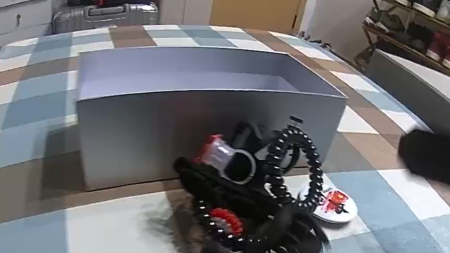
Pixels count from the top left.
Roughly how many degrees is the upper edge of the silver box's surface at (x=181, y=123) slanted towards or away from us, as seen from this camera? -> towards by 29°
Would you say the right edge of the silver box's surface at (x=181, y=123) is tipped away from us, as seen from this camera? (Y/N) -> Y
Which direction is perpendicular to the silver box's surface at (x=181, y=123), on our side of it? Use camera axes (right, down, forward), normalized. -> (0.33, 0.49, -0.80)
